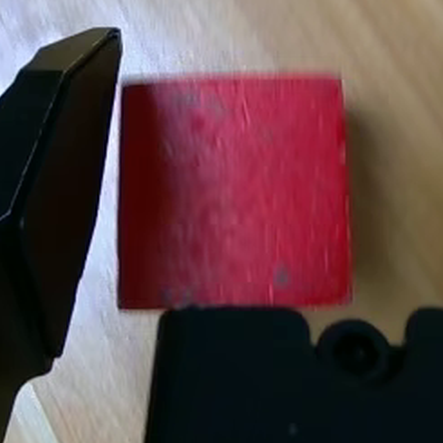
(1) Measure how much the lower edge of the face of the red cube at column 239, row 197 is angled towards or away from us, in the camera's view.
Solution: 2 deg towards us
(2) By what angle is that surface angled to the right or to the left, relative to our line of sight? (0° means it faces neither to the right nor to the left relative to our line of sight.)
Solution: 5 deg to the left
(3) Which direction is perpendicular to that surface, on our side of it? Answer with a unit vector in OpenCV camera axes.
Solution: x=-0.12, y=0.00, z=-0.99
